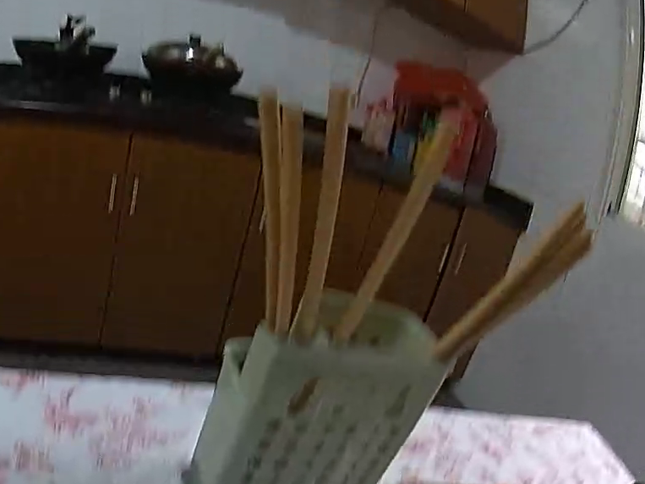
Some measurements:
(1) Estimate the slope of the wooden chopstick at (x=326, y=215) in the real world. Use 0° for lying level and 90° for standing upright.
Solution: 61°
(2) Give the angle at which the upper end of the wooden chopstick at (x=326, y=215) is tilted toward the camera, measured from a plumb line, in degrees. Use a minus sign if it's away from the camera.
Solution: 29
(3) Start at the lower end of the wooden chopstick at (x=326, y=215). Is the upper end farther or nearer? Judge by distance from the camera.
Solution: Nearer
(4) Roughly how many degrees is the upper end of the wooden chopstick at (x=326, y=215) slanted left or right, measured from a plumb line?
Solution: 6° left
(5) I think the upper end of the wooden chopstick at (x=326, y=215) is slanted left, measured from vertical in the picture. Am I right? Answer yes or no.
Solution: No
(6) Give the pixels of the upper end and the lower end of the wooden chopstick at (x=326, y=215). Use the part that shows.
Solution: (x=341, y=86) and (x=301, y=342)
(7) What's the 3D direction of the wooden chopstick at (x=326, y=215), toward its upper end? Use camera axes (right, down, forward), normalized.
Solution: [0.15, -0.73, -0.66]
